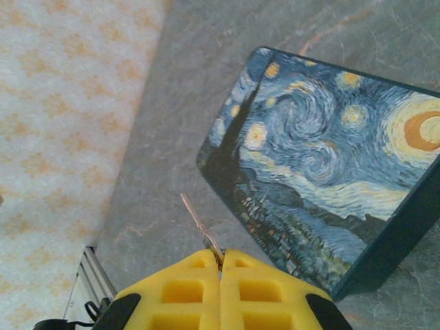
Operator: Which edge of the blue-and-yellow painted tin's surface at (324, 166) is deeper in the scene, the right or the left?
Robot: the left edge
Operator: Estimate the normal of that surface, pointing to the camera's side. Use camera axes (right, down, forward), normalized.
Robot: [-0.75, -0.22, -0.62]
